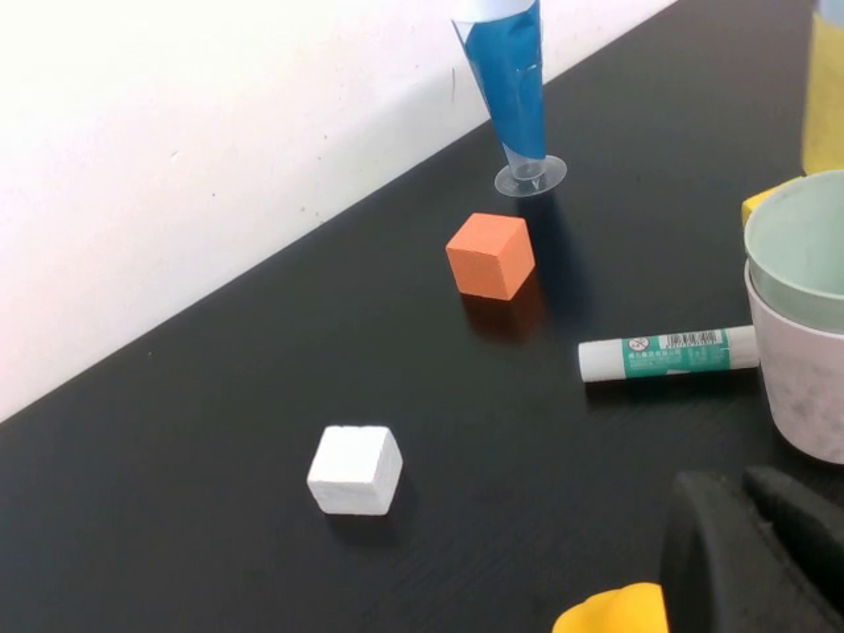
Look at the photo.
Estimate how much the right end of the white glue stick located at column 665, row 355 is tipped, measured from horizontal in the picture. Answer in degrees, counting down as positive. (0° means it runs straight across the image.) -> -6
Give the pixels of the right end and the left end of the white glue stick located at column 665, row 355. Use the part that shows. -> column 757, row 346 and column 579, row 364
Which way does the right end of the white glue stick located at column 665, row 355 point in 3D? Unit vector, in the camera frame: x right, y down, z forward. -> [0.93, -0.13, -0.33]
